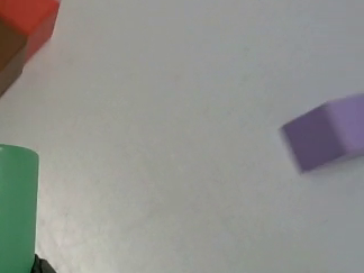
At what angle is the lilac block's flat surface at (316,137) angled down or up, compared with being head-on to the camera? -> 1° down
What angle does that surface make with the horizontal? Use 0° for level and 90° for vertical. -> 69°
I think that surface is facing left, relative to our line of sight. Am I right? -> Yes
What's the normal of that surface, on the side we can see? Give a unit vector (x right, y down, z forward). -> [-0.64, 0.02, -0.77]
